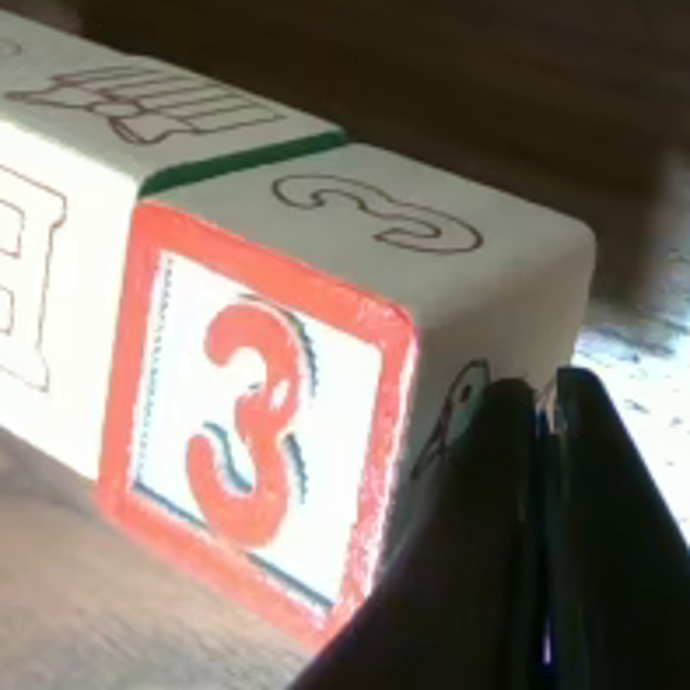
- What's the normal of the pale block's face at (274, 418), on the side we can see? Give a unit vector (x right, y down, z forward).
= [-0.57, 0.23, -0.79]
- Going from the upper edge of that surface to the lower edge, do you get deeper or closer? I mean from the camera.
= Deeper.
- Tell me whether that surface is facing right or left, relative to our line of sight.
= Left.
